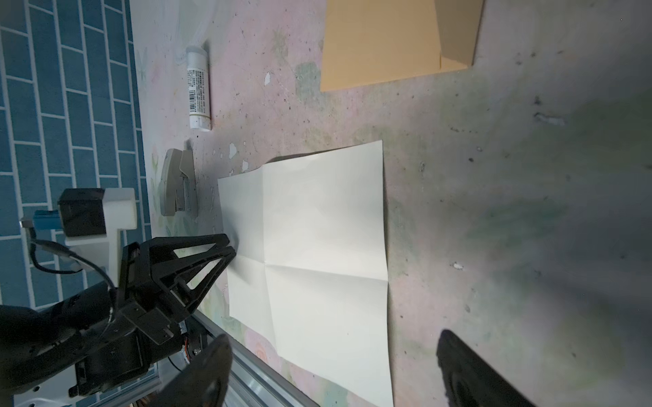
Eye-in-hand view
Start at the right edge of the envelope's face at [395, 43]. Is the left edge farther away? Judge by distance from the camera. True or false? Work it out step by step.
Normal (right, down, forward): x=-0.66, y=0.06, z=-0.75
Result: True.
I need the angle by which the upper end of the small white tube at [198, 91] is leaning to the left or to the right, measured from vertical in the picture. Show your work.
Ends: upper [197, 46]; lower [200, 130]
Result: 2 deg left.
